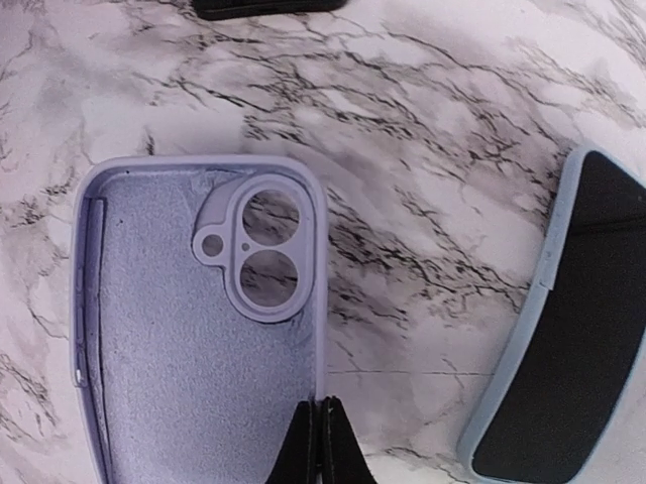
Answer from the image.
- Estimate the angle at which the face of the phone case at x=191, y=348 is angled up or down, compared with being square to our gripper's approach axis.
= 28° up.
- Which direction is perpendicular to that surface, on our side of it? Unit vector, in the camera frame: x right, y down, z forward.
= x=0.07, y=-0.03, z=-1.00
